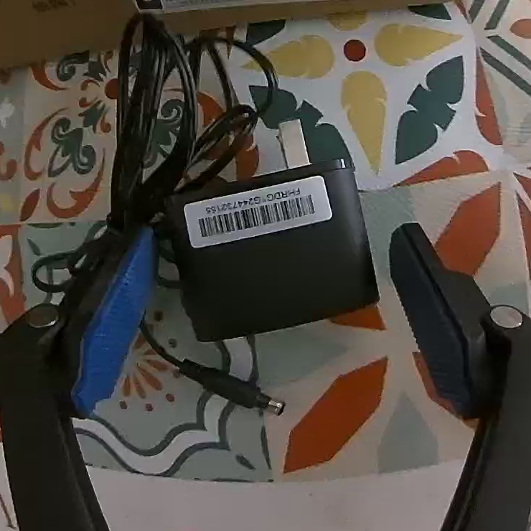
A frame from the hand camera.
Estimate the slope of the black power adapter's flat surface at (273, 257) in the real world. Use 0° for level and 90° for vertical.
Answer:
10°
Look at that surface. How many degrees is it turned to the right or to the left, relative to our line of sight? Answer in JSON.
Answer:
{"direction": "none", "degrees": 0}
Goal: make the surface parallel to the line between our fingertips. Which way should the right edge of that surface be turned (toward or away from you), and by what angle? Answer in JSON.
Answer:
{"turn": "away", "degrees": 1}
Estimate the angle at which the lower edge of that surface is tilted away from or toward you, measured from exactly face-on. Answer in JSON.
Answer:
{"direction": "away", "degrees": 7}
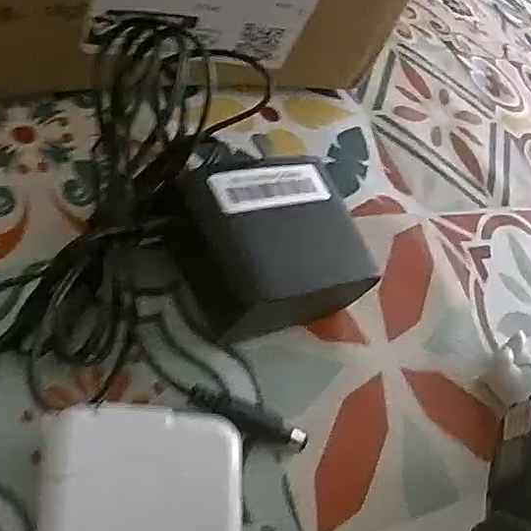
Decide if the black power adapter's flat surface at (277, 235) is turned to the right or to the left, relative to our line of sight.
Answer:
right
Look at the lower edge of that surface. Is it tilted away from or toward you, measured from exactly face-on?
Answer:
toward
